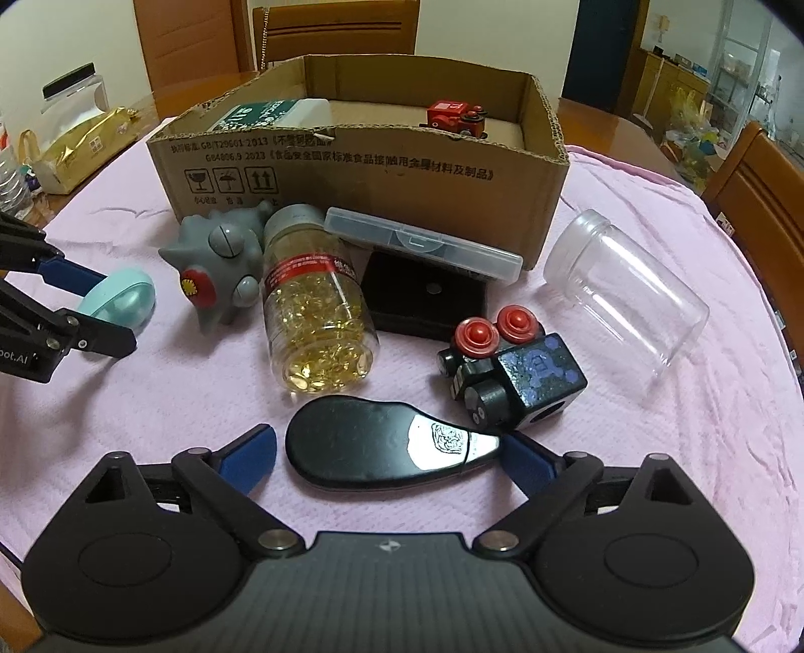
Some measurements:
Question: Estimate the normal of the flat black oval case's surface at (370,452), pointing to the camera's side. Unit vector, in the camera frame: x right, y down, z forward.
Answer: (0.06, -0.45, -0.89)

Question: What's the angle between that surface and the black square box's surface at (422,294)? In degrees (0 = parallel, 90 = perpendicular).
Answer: 11 deg.

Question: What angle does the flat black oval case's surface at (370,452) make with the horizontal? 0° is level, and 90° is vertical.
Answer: 10 deg.

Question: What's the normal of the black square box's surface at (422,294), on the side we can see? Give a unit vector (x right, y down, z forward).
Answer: (0.06, -0.61, -0.79)

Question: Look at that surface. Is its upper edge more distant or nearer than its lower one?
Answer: More distant.

